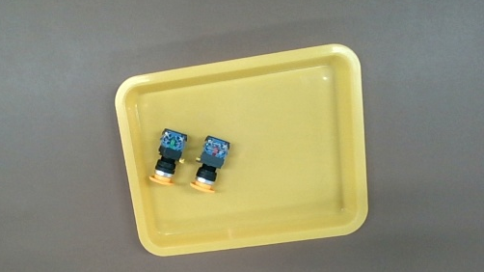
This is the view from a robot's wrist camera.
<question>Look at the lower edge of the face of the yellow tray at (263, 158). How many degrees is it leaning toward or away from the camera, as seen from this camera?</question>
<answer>8° away from the camera.</answer>
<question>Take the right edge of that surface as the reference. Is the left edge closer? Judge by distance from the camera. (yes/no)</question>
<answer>Yes.</answer>
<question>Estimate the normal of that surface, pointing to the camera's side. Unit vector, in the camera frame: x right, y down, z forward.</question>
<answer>[0.09, 0.08, -0.99]</answer>
